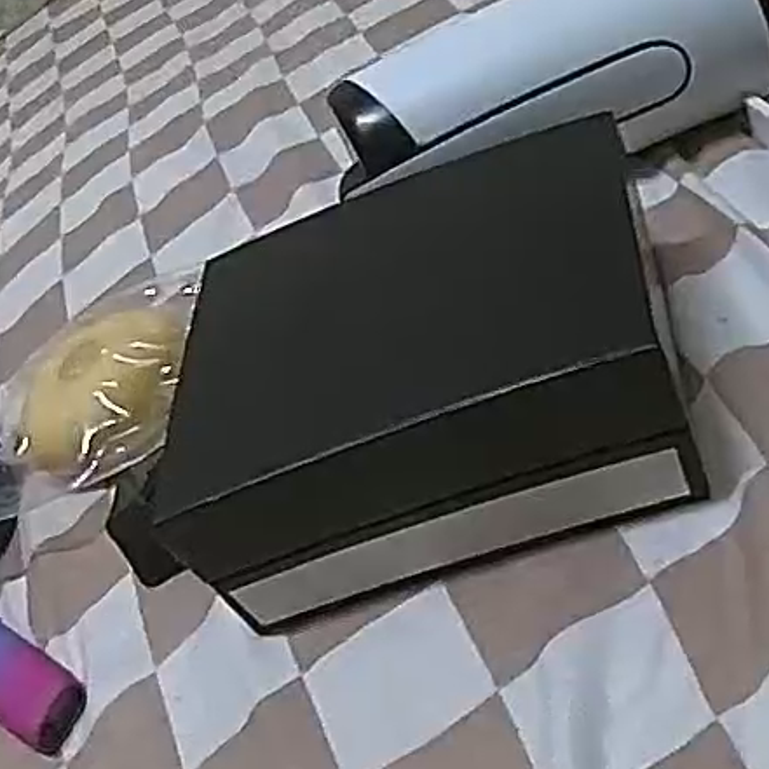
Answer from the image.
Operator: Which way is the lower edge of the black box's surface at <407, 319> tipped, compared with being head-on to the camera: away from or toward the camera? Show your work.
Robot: Normal (right, down, forward): (-0.43, -0.64, -0.63)
Result: Toward
